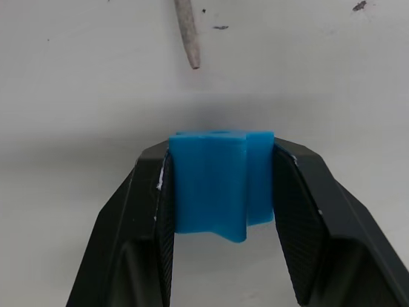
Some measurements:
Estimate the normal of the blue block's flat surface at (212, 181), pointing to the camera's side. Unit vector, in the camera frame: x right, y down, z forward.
(-0.20, 0.18, -0.96)
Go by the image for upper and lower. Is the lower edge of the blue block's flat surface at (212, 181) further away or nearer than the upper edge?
further away
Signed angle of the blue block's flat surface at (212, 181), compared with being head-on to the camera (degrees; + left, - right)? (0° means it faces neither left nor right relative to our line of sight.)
11
